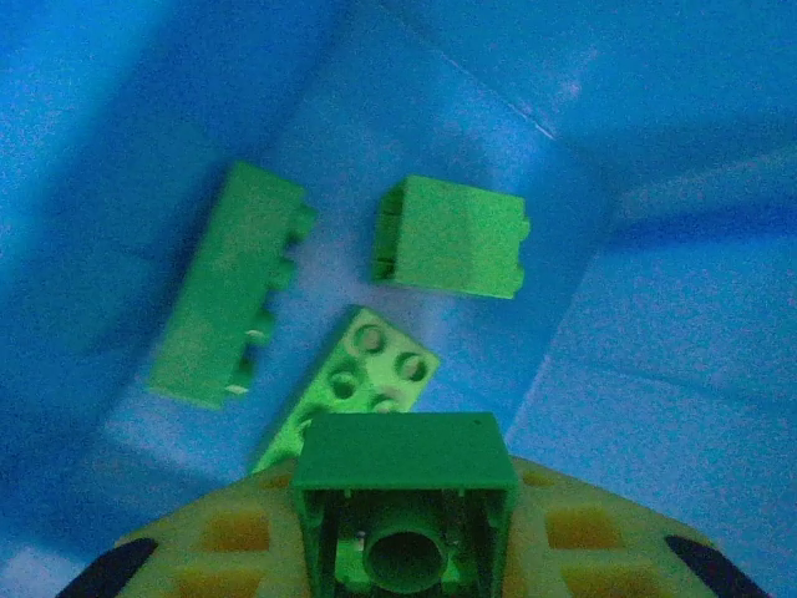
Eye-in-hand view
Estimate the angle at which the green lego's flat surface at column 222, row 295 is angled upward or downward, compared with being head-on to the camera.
downward by 1 deg
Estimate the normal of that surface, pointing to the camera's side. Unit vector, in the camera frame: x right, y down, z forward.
[0.31, 0.03, -0.95]
